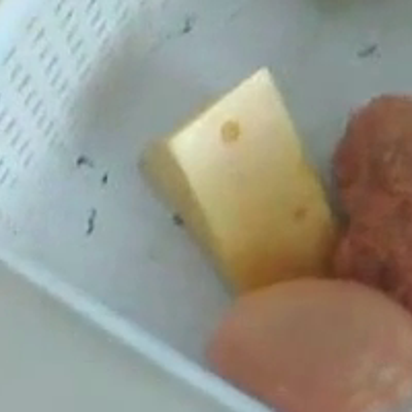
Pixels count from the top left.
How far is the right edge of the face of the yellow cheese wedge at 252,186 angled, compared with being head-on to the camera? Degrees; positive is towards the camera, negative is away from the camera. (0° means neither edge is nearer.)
-23
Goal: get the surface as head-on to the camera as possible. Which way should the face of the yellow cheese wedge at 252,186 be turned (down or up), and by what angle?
Turn it up by 10°
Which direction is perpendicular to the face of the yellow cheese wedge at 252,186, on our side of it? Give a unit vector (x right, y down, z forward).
(0.34, 0.17, -0.92)
